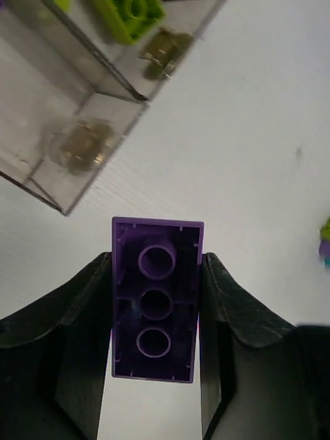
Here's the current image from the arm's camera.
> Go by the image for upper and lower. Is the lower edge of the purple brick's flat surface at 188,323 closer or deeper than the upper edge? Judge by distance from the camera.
deeper
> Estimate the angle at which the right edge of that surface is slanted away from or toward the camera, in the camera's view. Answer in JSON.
{"direction": "toward", "degrees": 1}
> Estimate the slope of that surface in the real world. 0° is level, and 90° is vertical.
43 deg
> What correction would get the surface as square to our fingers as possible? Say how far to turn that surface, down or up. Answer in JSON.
{"turn": "down", "degrees": 42}
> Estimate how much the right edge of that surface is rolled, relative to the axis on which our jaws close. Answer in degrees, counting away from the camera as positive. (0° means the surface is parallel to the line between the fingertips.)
-4
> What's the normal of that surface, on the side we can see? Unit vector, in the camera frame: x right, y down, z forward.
[-0.08, 0.15, -0.99]
